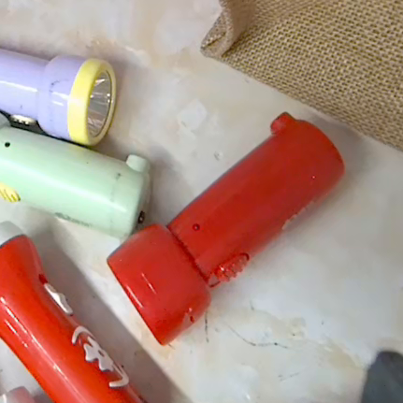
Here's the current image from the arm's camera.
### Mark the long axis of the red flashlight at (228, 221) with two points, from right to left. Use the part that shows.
(324, 133) and (134, 308)

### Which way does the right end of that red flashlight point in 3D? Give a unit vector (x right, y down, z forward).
x=0.74, y=-0.63, z=0.22

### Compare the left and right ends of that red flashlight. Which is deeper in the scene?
The right end.

